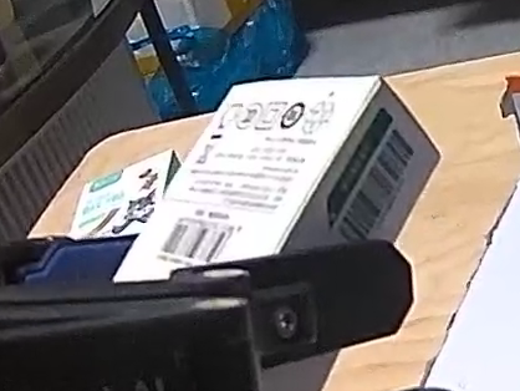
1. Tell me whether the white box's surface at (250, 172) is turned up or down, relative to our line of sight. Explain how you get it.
Normal (right, down, forward): [-0.63, -0.59, -0.50]
Result: up
